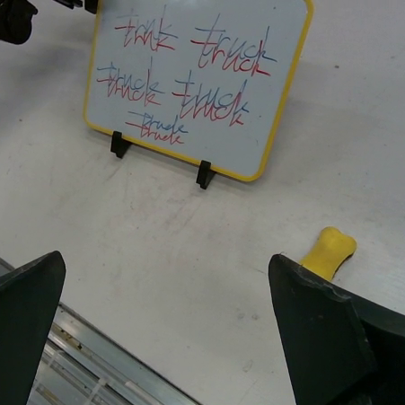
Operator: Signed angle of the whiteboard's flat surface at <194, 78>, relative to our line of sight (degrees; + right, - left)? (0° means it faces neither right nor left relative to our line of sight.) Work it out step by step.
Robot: Normal (right, down, forward): (-0.44, 0.16, -0.89)
Result: -27
